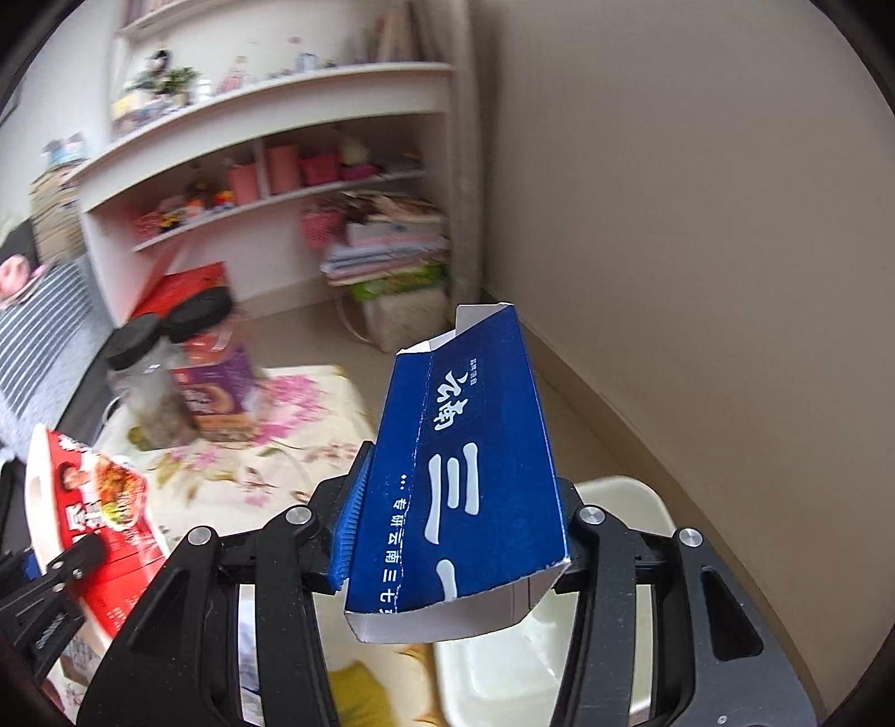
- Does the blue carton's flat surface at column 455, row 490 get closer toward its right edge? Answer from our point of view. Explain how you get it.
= Normal (right, down, forward): [-0.40, -0.76, -0.52]
Result: Yes
